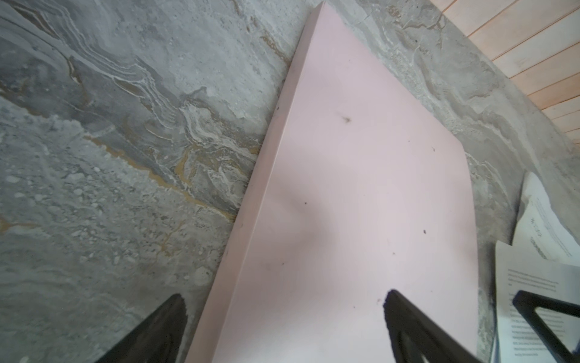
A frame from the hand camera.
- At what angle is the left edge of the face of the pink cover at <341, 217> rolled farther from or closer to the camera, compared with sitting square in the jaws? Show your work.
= Normal (right, down, forward): [0.45, -0.19, -0.87]
Line between the fingertips: [1.00, 0.00, 0.04]
Result: closer by 25°
